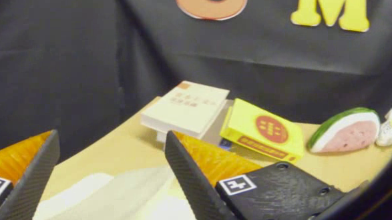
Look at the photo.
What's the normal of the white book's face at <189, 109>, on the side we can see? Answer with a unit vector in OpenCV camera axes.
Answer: (0.11, -0.83, -0.55)
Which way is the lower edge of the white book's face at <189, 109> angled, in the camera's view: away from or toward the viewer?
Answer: toward
